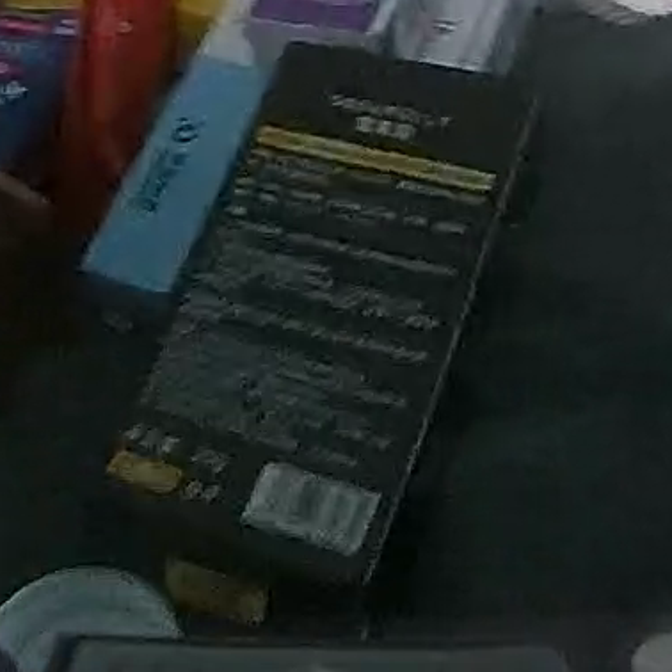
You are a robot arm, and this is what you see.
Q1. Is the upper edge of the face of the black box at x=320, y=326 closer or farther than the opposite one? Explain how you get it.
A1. Normal (right, down, forward): (-0.27, -0.36, -0.89)
Result: Farther.

